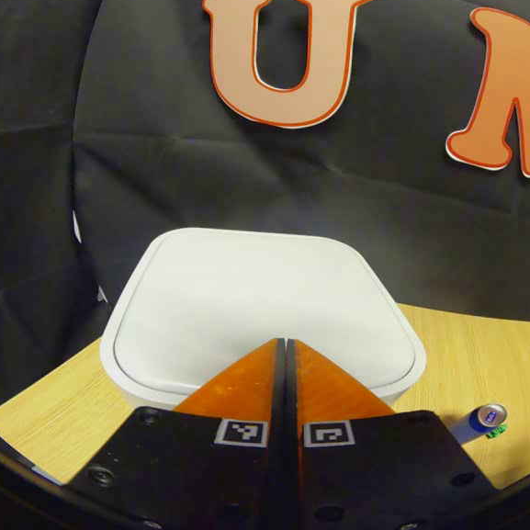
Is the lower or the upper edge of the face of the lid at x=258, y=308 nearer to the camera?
the lower edge

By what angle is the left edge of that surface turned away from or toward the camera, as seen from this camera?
toward the camera by 9°

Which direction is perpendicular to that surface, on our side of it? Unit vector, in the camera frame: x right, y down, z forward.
x=0.12, y=-0.81, z=-0.57

